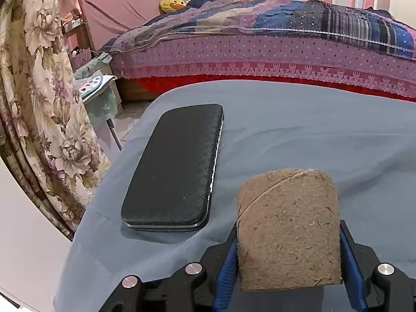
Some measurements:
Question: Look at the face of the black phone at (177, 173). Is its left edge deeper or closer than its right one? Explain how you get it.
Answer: Normal (right, down, forward): [-0.24, -0.70, -0.68]
Result: Deeper

